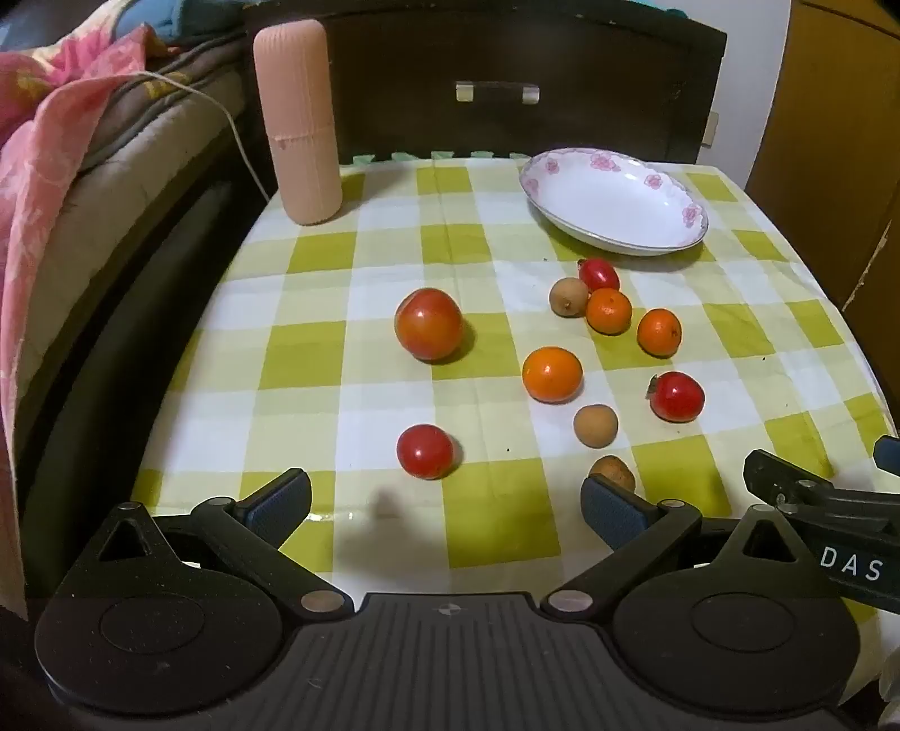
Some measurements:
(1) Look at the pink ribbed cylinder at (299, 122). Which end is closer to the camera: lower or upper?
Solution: the upper end
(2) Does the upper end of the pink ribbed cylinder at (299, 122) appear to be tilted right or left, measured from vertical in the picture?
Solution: left
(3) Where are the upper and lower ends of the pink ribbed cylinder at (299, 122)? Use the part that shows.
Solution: (286, 22) and (316, 224)
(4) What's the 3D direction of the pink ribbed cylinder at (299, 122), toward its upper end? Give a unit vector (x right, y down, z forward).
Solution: [0.03, -0.62, -0.78]
